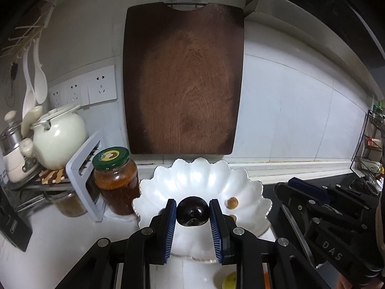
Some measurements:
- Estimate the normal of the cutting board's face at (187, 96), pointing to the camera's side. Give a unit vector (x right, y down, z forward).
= [0.05, 0.42, -0.91]
